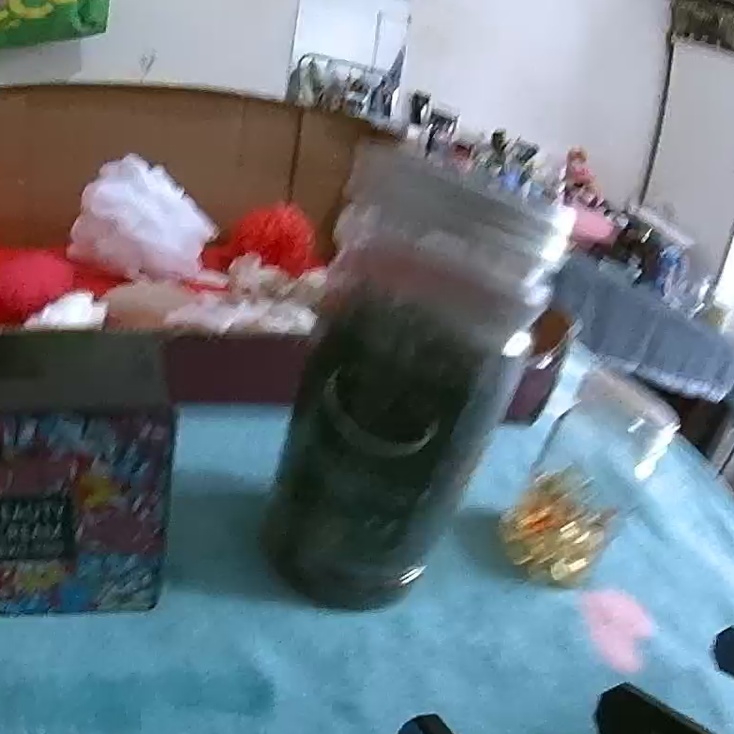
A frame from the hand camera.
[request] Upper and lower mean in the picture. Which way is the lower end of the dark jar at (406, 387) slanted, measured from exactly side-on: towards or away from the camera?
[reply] Away from the camera
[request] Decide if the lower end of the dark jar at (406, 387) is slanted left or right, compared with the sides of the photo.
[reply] Left
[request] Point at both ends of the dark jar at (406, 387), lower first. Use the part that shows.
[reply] (323, 604) and (467, 167)
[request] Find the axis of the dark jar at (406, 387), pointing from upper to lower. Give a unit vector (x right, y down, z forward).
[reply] [-0.28, 0.90, 0.32]
